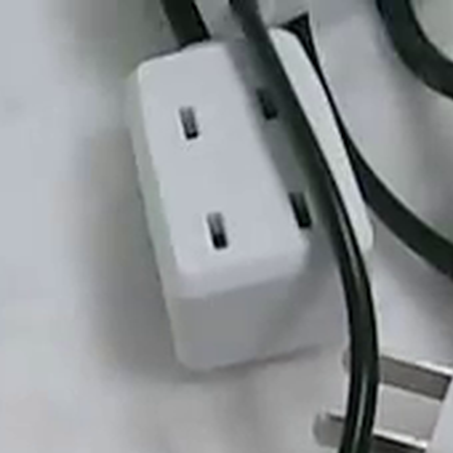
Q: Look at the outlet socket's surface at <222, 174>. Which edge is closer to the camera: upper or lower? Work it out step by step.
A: Normal (right, down, forward): (-0.08, -0.62, -0.78)
Result: lower
